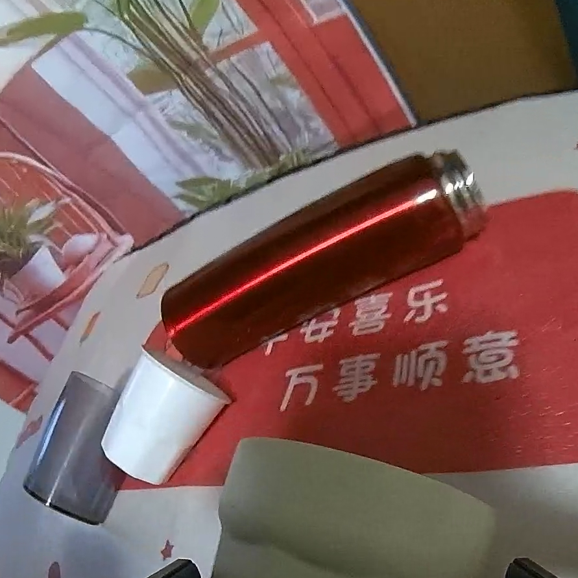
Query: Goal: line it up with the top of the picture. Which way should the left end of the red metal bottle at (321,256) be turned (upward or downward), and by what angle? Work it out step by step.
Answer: Ends: left (174,346); right (475,181)
Result: Turn it 29° upward
